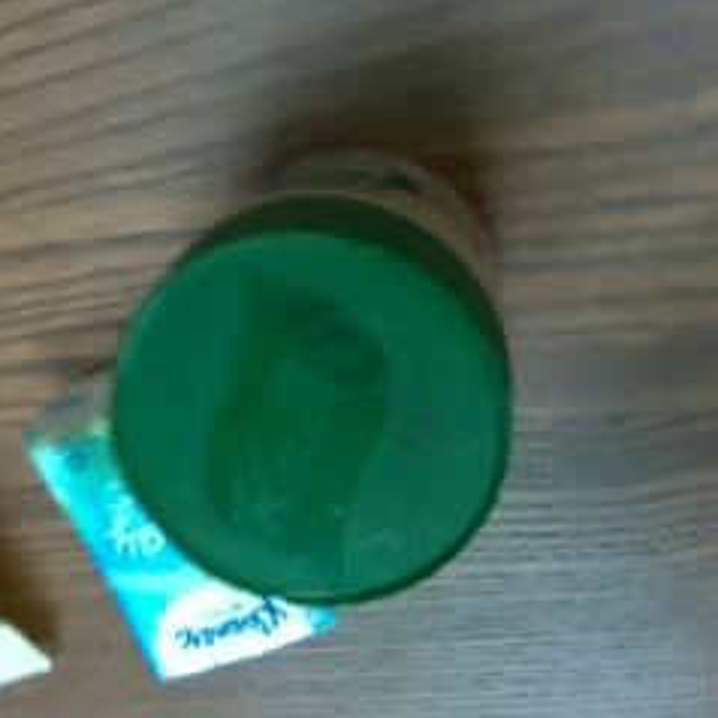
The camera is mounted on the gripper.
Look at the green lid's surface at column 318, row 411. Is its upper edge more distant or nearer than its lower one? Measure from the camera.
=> nearer
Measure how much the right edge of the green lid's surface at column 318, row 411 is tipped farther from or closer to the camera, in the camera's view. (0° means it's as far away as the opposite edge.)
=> 8 degrees closer to the camera
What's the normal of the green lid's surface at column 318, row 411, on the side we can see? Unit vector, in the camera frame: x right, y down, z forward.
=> (-0.09, 0.34, -0.93)
